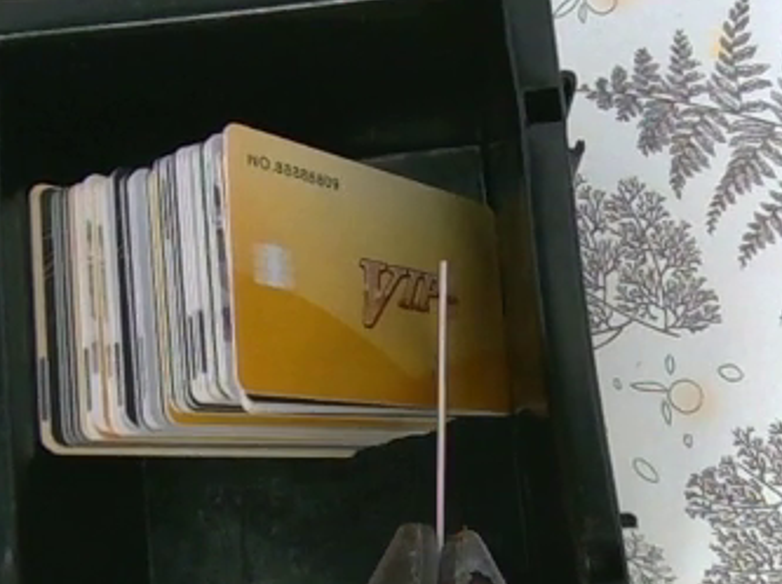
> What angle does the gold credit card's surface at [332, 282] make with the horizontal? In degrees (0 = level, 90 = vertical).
44°
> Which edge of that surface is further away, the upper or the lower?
upper
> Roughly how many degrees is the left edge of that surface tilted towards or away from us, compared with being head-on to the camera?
40° towards
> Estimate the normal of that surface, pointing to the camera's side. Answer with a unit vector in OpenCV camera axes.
x=0.66, y=-0.22, z=-0.72
